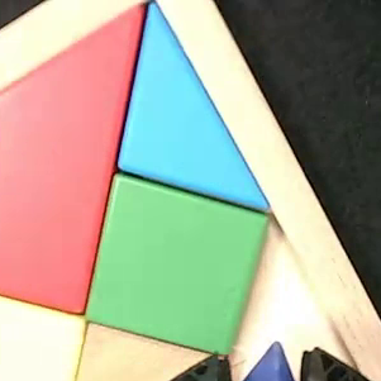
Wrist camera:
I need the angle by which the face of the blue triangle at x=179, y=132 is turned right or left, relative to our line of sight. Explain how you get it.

Normal (right, down, forward): x=-0.09, y=0.12, z=-0.99
Result: 6° left

